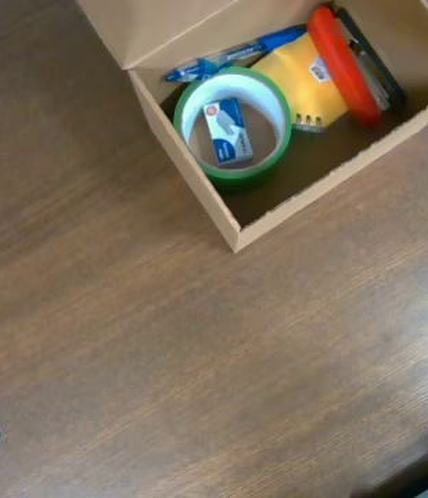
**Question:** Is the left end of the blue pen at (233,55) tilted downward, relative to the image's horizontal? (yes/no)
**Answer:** Yes

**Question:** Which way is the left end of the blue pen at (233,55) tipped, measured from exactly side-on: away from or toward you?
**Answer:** Toward

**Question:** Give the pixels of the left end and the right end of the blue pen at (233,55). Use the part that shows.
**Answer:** (165,82) and (305,27)

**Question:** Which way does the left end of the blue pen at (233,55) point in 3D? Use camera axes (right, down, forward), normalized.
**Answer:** (-0.78, 0.48, -0.41)

